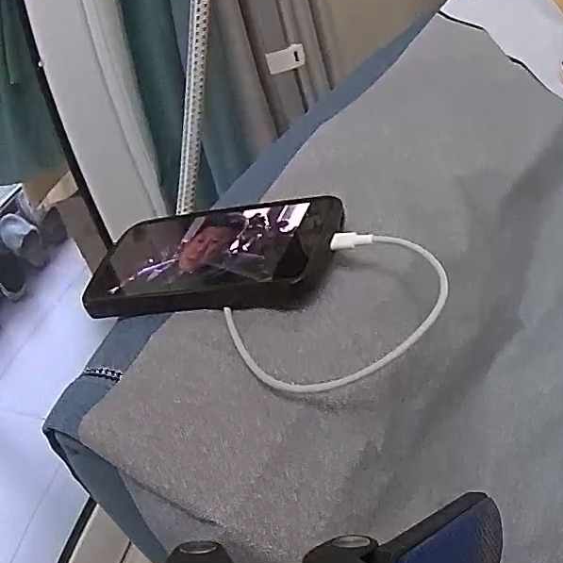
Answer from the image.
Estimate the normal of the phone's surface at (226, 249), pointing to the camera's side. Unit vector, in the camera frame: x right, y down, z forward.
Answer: [-0.33, -0.76, -0.56]
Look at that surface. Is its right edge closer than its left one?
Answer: Yes.
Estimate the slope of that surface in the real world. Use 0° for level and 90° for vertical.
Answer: 5 degrees.
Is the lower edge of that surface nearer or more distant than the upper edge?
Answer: Nearer.
